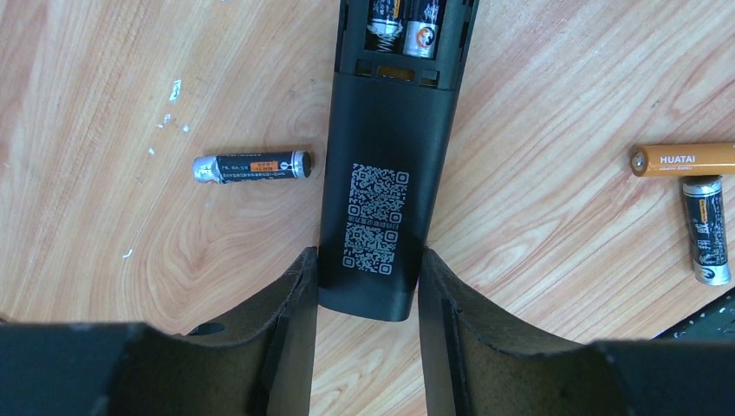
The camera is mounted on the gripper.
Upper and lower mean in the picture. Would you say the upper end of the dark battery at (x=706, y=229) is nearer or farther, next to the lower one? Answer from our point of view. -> nearer
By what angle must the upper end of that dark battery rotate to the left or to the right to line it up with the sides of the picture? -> turn it right by 5 degrees
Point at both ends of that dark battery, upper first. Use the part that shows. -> (x=702, y=175) and (x=711, y=285)
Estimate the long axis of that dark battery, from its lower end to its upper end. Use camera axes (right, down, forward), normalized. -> x=-0.37, y=-0.87, z=-0.32
